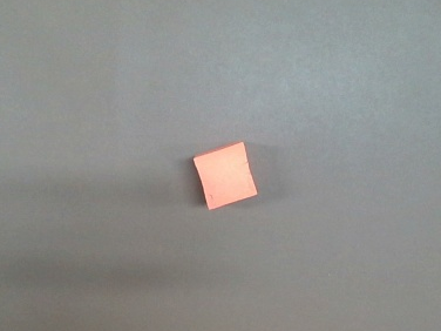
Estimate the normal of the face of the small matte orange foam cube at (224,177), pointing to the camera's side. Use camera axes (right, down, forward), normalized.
[0.00, -0.13, -0.99]

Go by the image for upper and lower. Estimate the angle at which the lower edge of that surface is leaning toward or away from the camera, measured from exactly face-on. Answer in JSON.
{"direction": "toward", "degrees": 6}

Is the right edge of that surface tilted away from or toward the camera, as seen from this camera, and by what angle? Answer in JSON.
{"direction": "away", "degrees": 1}

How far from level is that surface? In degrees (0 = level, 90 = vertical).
12°

